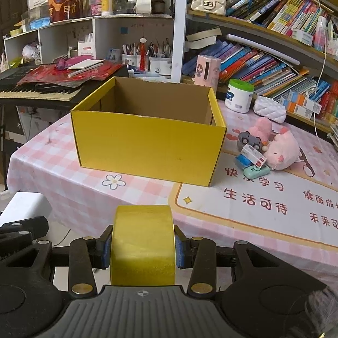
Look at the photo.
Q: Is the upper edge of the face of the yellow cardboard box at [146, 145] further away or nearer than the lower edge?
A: nearer
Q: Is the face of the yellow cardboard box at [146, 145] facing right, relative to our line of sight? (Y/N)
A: N
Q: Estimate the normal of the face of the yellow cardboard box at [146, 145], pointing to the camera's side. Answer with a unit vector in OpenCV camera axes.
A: x=-0.10, y=0.64, z=-0.77
